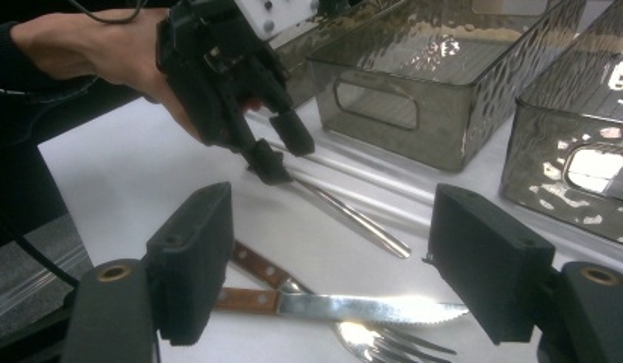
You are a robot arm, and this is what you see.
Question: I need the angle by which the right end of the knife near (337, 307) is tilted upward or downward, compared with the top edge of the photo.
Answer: 4° downward

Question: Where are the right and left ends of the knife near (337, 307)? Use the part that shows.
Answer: (468, 316) and (217, 298)

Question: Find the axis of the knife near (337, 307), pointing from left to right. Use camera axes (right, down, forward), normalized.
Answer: (0.99, 0.00, -0.16)

